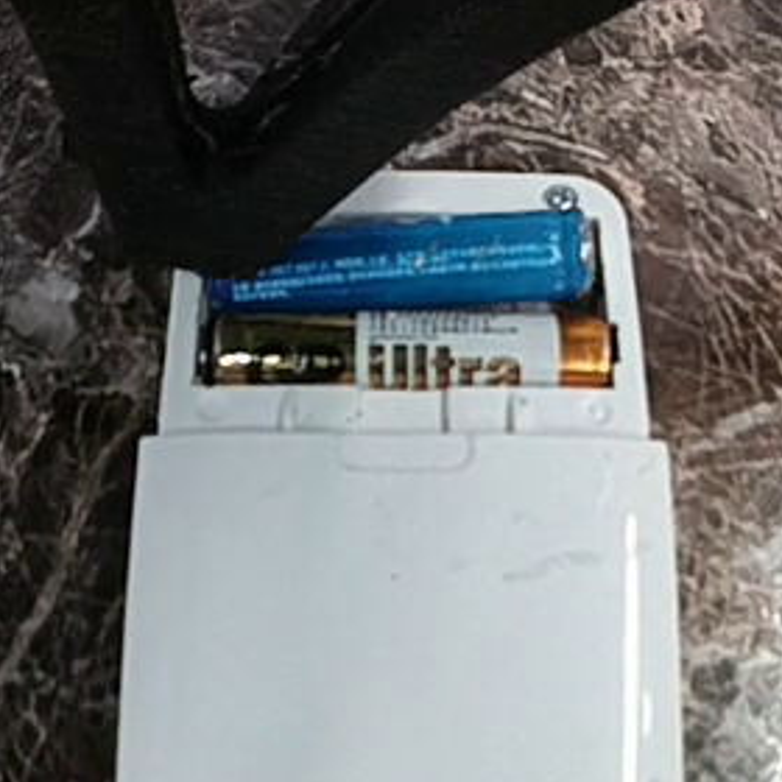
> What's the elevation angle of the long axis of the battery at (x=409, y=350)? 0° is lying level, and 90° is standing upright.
2 degrees
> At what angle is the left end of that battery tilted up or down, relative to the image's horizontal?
0 degrees
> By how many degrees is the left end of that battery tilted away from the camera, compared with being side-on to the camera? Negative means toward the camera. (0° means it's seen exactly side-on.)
0
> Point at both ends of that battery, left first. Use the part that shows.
(x=202, y=353) and (x=615, y=354)
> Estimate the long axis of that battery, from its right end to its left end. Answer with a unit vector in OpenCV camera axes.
x=-1.00, y=0.00, z=0.02
